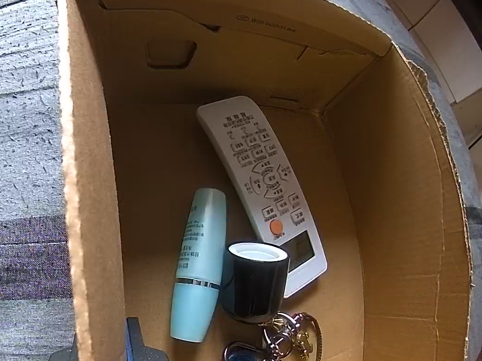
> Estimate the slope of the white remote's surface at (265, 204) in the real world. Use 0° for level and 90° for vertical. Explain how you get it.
Normal (right, down, forward): x=0.44, y=-0.27, z=-0.86
Up: x=0.39, y=-0.34, z=-0.86
Result: 5°
